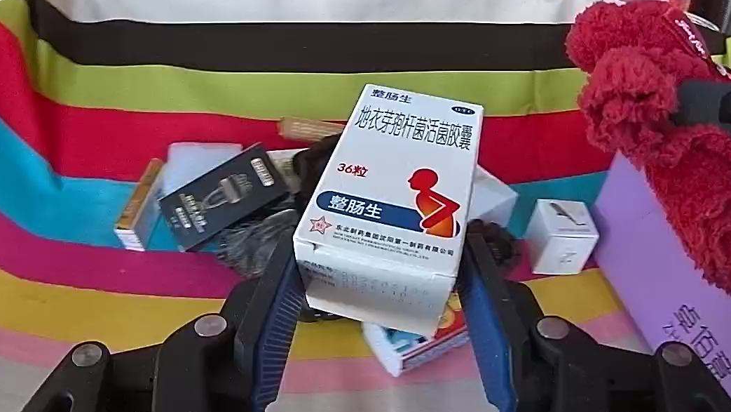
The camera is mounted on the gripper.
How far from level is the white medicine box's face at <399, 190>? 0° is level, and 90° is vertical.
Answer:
12°
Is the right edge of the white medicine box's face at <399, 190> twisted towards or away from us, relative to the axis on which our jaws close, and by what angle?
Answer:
2° away
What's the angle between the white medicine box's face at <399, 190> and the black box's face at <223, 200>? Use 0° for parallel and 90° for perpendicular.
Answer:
29°
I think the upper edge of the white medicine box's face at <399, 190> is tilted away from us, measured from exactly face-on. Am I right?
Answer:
yep
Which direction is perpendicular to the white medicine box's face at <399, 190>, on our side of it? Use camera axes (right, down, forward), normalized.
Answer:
(0.03, -0.59, -0.81)
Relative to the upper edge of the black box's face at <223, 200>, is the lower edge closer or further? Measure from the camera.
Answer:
closer
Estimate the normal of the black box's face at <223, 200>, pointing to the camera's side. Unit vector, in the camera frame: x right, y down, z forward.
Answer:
(0.18, -0.15, -0.97)
